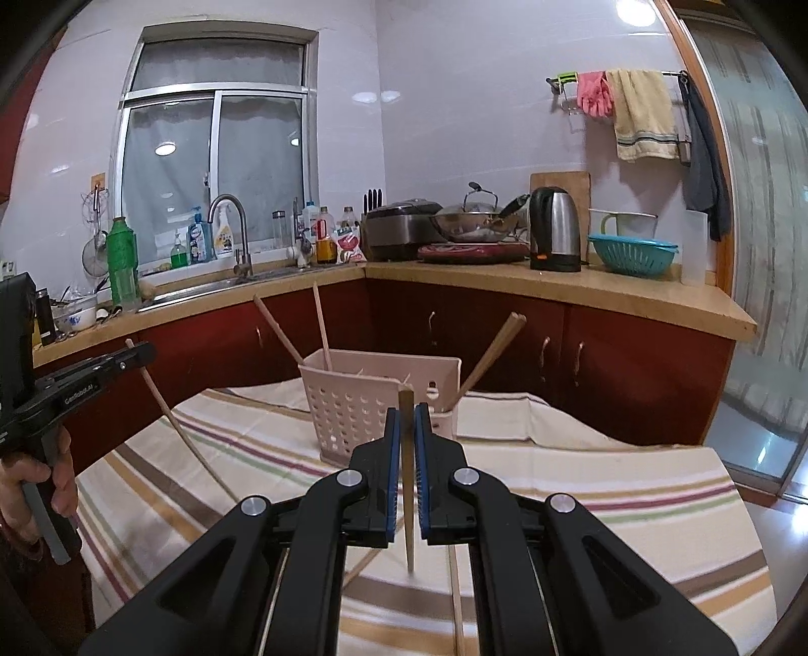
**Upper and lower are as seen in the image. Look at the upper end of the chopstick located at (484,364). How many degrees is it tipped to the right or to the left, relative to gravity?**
30 deg to the right.

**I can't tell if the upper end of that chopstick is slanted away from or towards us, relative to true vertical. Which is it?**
Towards us.

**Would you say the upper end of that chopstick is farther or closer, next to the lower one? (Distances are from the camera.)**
Closer.

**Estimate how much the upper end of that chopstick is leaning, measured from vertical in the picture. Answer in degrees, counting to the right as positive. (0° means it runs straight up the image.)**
38

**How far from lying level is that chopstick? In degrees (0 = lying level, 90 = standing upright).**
57 deg.

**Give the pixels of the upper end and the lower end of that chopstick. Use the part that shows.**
(522,314) and (444,413)

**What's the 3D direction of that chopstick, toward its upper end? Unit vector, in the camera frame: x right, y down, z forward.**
[0.35, -0.71, -0.61]

